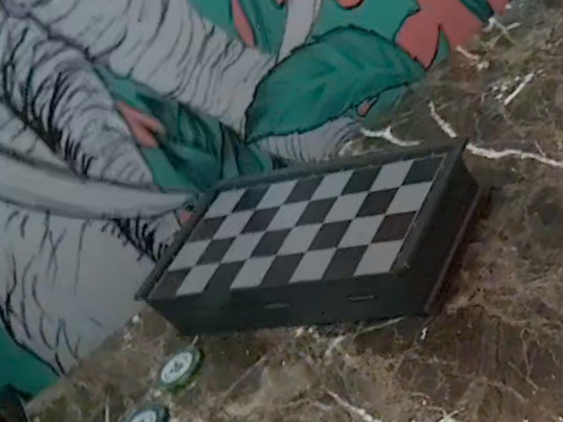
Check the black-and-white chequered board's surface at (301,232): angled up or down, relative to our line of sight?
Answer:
up
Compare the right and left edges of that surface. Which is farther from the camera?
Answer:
left
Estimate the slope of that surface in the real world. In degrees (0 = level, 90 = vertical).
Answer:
0 degrees
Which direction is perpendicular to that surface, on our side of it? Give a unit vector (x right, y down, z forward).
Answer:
[-0.58, -0.72, -0.38]
